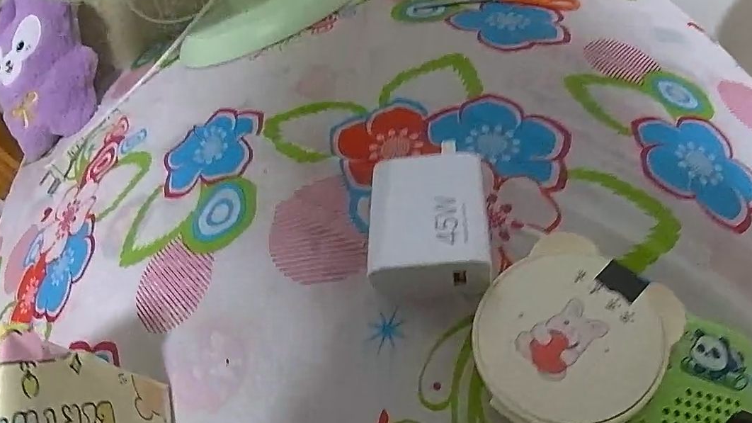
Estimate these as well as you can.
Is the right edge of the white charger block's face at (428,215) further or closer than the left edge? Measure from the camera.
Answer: Closer.
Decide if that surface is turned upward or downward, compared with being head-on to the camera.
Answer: Up.
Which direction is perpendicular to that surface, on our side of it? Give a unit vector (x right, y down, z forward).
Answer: [-0.23, -0.60, -0.77]
